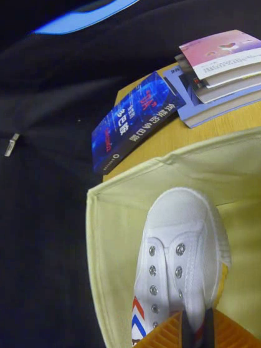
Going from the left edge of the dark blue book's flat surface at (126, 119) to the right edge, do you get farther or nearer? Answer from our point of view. Nearer
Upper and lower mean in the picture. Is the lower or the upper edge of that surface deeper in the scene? The upper edge
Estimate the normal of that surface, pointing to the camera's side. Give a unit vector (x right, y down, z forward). [-0.80, -0.22, -0.56]
